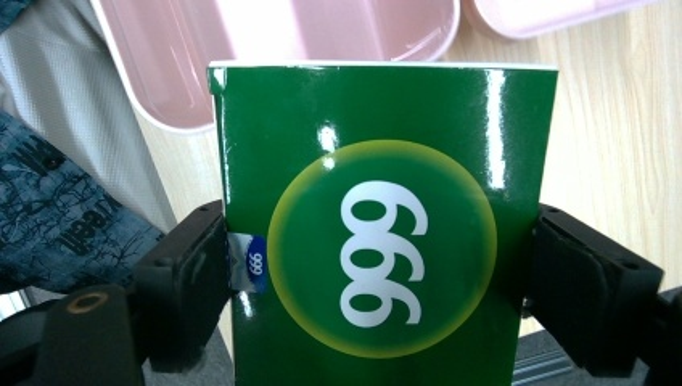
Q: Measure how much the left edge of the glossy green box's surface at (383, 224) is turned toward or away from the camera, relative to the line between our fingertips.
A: 1° away
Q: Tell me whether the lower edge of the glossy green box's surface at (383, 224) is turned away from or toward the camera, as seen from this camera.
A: away
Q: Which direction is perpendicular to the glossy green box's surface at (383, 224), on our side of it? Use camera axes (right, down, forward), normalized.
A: (-0.01, 0.21, -0.98)
